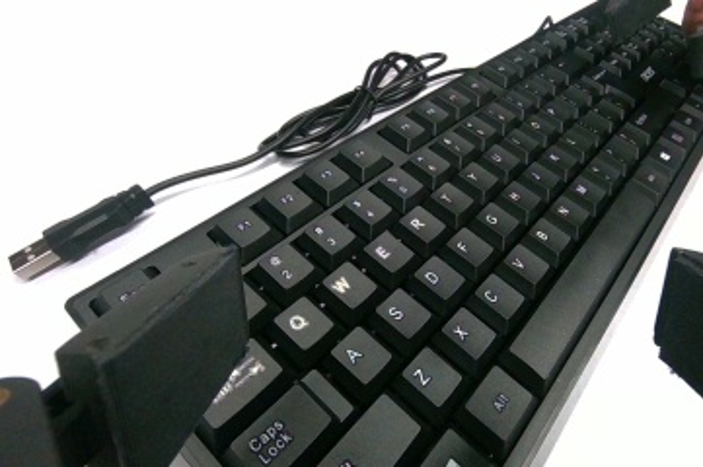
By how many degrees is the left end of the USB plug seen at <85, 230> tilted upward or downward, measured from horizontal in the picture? downward by 30°
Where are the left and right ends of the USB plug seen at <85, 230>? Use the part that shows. <12, 271> and <146, 194>
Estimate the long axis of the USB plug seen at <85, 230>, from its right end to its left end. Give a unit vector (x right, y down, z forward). (-0.72, 0.59, -0.37)
